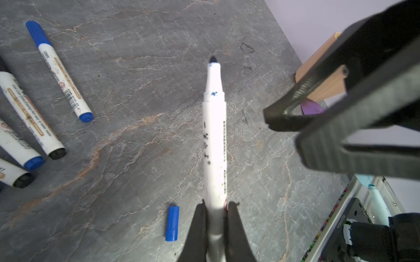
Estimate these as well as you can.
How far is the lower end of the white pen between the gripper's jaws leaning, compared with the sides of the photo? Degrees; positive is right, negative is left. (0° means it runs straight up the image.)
1

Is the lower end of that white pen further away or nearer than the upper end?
further away

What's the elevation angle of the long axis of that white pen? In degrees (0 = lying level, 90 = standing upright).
25 degrees

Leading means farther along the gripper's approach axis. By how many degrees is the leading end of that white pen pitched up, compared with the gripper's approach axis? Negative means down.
69

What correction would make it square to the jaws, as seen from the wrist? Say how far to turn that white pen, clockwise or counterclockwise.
turn it 1 degree clockwise

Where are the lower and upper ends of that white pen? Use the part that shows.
(217, 261) and (213, 56)

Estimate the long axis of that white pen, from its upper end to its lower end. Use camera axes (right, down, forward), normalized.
(0.02, 0.99, 0.10)

